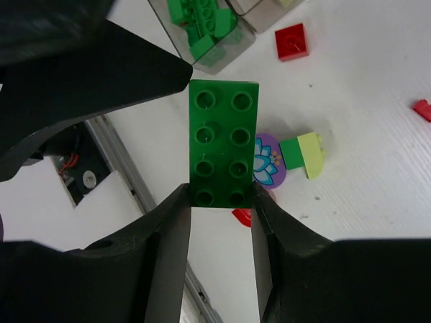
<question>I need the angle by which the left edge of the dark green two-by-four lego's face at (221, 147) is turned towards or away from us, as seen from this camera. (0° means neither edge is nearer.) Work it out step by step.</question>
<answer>Normal (right, down, forward): x=-0.05, y=0.29, z=-0.96
Result: 2° away</answer>
